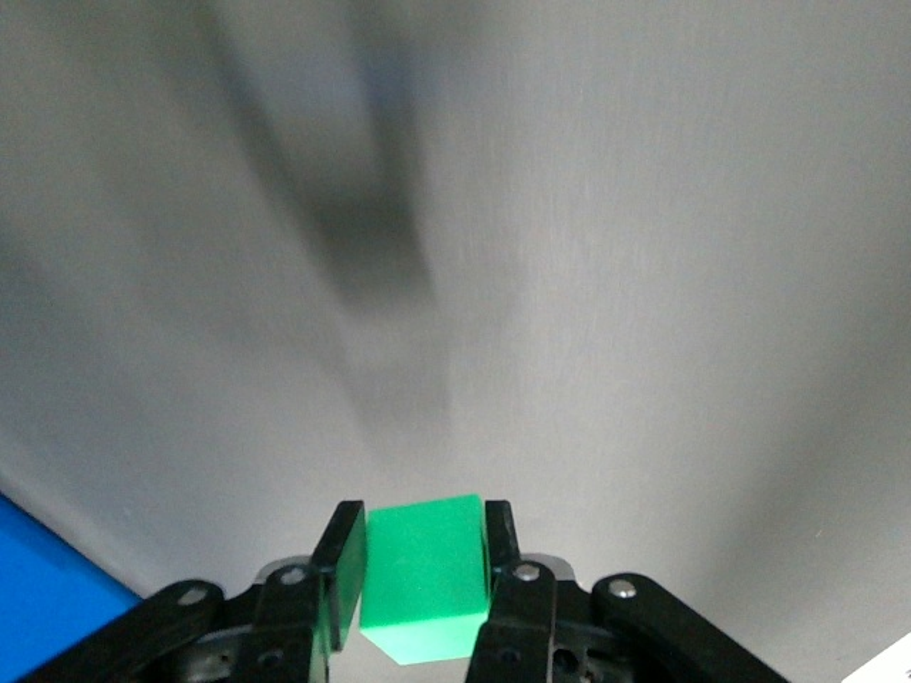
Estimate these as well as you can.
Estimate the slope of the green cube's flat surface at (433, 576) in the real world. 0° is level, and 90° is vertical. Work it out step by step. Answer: Normal (right, down, forward): [-0.16, -0.70, -0.70]
Up: [0.01, 0.68, -0.73]
Result: 88 deg
